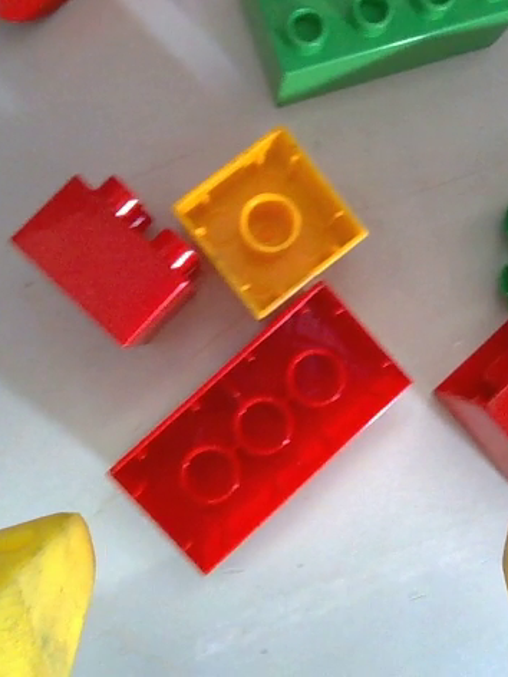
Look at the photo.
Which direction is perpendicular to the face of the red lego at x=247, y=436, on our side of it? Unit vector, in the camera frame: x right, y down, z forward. x=0.05, y=-0.02, z=-1.00
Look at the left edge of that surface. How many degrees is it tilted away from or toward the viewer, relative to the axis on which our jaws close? 7 degrees toward
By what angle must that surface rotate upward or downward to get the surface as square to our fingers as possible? Turn it 27 degrees down
